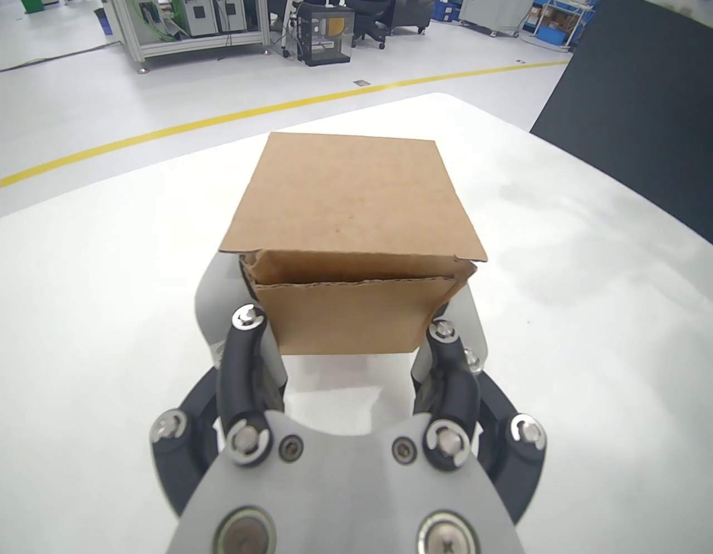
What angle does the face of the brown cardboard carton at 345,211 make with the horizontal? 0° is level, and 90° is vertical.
3 degrees
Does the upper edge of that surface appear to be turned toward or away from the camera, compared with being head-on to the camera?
away
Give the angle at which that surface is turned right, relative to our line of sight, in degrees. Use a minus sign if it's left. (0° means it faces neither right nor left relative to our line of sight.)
4
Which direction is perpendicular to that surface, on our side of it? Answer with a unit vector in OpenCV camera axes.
(0.07, -0.60, -0.80)
